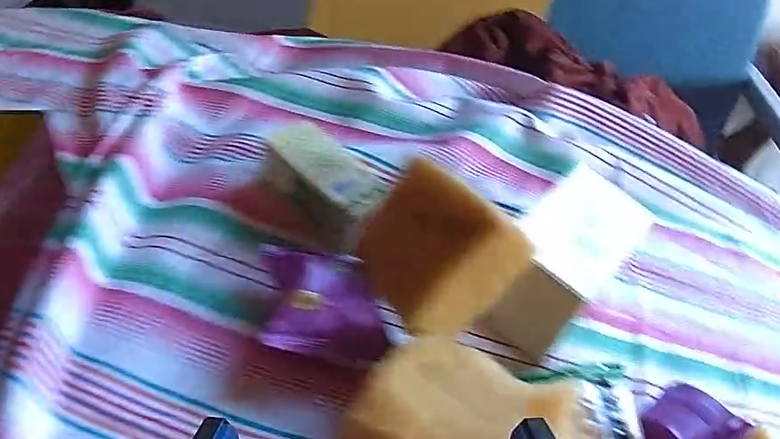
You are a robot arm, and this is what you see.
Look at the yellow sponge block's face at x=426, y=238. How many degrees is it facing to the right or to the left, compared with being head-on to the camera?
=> 35° left
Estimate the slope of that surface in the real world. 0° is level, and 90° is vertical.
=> 48°
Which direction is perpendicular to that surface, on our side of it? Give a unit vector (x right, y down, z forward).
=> [-0.58, -0.44, -0.69]
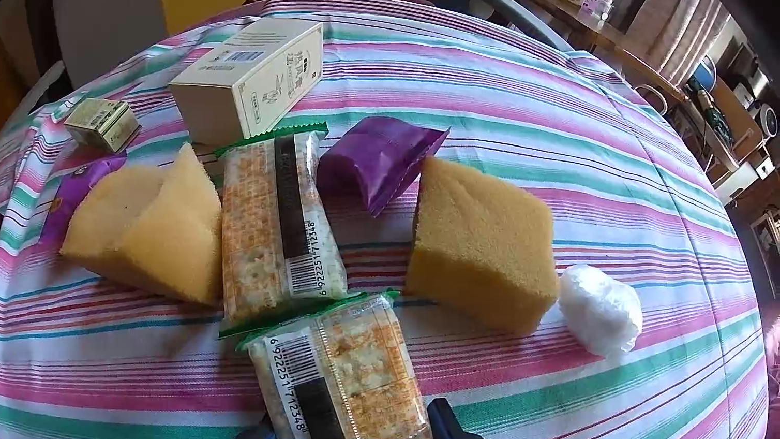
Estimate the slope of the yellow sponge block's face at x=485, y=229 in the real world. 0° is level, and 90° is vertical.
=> 2°
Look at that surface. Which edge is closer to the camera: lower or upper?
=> lower
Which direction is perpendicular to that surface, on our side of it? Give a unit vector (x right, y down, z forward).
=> [0.11, -0.54, -0.84]
